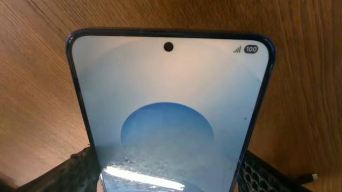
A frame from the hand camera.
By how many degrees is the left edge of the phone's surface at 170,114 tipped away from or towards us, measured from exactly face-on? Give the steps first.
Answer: Normal (right, down, forward): x=-0.04, y=0.43, z=-0.90
Result: Away by 3°.
